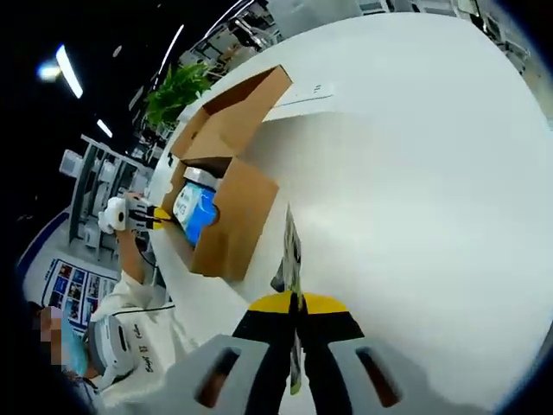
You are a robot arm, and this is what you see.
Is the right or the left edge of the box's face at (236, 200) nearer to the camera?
Left.
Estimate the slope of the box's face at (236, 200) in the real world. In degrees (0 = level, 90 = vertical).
87 degrees.
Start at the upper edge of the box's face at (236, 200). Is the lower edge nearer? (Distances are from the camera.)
No.
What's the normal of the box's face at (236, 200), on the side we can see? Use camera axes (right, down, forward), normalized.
x=0.71, y=0.24, z=-0.67
